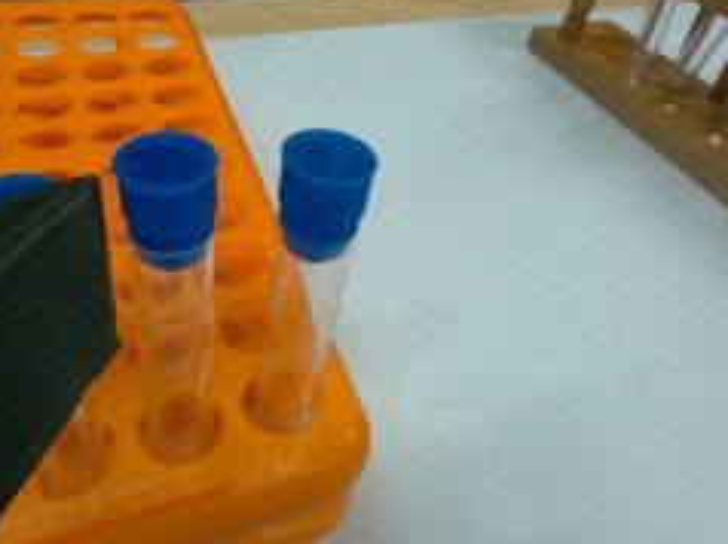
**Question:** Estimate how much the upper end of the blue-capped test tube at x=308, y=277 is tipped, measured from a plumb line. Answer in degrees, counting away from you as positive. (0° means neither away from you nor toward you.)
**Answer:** 1

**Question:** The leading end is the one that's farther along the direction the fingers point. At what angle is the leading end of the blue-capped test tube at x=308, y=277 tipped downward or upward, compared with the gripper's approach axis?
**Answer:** 71 degrees down

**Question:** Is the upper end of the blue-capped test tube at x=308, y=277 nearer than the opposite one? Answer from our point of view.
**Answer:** yes

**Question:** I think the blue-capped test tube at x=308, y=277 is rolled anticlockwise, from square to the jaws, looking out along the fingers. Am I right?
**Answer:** no

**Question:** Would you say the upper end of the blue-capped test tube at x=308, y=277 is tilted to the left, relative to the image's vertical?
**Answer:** no

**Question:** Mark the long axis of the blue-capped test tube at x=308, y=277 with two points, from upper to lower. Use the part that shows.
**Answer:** x=335, y=131 and x=279, y=433

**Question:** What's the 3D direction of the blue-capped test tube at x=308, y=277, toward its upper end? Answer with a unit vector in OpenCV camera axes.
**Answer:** [0.18, -0.70, -0.69]

